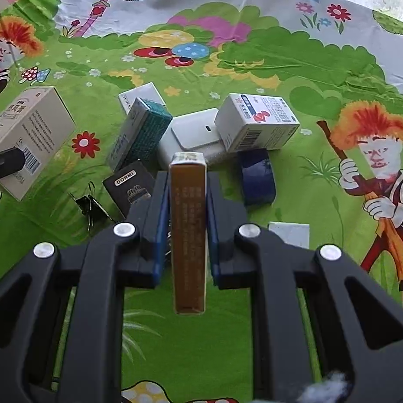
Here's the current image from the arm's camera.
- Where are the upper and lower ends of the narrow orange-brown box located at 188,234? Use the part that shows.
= 187,152 and 189,314
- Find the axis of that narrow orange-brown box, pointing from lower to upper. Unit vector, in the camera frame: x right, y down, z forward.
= (0.00, -0.97, -0.25)
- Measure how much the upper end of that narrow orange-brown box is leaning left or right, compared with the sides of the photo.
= 1 degree left
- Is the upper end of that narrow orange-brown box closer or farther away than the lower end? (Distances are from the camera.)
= closer
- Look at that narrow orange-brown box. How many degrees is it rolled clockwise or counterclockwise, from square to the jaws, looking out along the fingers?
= 1 degree counterclockwise
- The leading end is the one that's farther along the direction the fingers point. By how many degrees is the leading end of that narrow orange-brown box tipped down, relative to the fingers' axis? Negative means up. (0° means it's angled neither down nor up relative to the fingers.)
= -70
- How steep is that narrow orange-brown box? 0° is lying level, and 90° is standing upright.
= 37 degrees
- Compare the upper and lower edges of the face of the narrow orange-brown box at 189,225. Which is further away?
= lower
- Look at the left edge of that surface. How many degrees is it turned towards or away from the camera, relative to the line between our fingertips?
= 1 degree away
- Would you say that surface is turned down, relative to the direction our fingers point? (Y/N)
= N
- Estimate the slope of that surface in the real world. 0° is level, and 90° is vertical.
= 37 degrees
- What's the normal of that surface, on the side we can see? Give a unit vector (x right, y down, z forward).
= (0.03, 0.26, -0.97)
